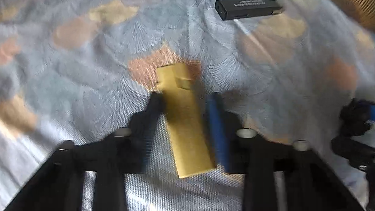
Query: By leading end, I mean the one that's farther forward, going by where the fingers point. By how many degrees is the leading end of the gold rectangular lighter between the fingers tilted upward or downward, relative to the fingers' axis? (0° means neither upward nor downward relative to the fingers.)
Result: 40 deg upward
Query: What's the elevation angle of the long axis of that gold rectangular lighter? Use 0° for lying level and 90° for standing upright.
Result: 4 deg
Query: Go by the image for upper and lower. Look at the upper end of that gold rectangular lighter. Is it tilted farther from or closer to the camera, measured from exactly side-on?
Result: farther from the camera
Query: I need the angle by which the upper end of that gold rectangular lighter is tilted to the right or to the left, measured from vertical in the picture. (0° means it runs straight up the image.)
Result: 14 deg to the left
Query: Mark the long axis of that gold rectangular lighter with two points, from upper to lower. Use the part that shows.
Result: 170,64 and 197,174
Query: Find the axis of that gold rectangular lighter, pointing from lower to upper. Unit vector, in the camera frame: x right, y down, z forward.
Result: x=-0.23, y=-0.93, z=0.28
